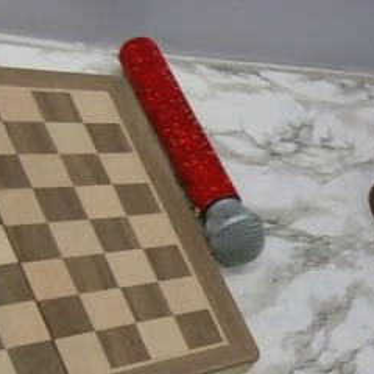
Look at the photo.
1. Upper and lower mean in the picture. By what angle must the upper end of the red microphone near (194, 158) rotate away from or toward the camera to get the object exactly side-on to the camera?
turn it toward the camera by 37°
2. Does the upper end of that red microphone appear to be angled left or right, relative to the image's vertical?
left
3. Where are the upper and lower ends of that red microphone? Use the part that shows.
(130, 40) and (250, 260)
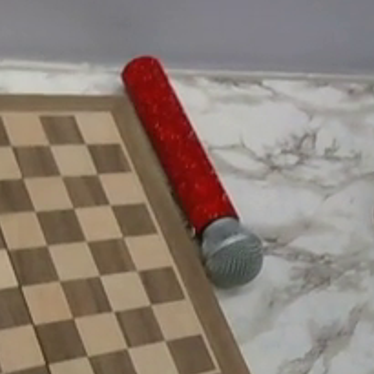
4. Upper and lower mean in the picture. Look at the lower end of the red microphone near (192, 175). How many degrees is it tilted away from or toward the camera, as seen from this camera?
toward by 35°
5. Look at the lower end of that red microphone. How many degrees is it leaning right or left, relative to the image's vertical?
right by 27°
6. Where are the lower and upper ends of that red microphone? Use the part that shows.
(247, 282) and (132, 60)
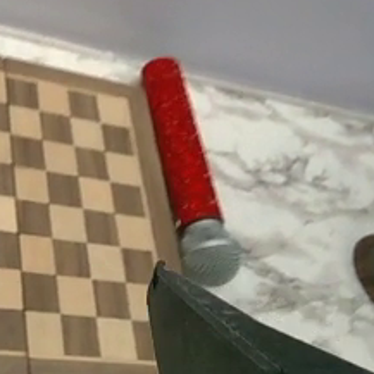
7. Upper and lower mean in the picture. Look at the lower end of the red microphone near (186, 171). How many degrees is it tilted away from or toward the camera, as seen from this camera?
toward by 34°
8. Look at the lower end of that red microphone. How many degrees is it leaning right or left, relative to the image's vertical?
right by 15°
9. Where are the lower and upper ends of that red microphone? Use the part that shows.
(216, 285) and (157, 58)
